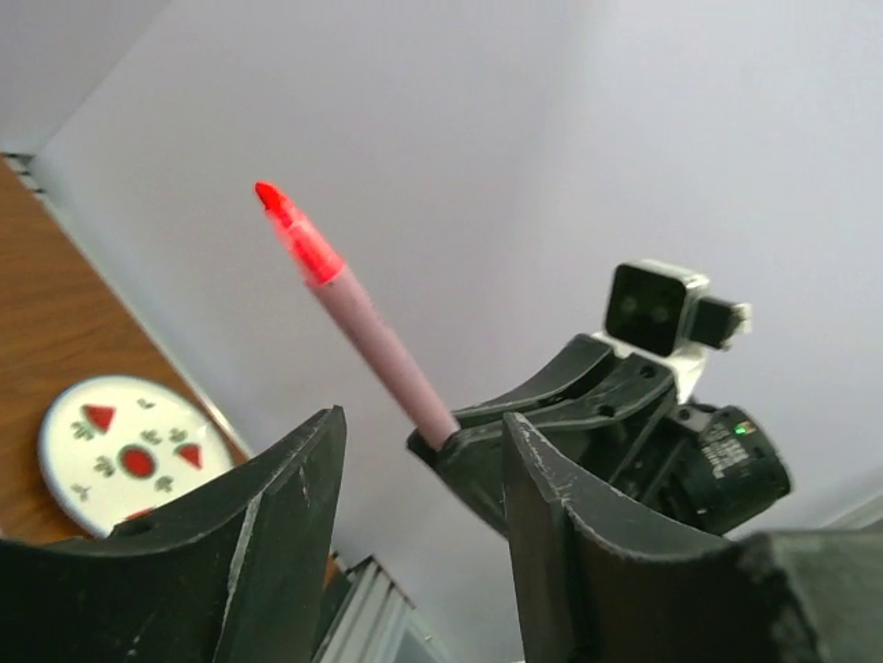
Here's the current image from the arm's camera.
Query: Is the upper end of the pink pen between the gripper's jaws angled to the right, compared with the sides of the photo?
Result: no
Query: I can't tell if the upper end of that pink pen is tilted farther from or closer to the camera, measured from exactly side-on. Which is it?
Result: closer
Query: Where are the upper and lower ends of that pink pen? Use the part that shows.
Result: (x=260, y=181) and (x=449, y=441)
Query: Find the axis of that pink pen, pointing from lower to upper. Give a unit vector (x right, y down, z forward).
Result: (-0.39, -0.66, -0.64)
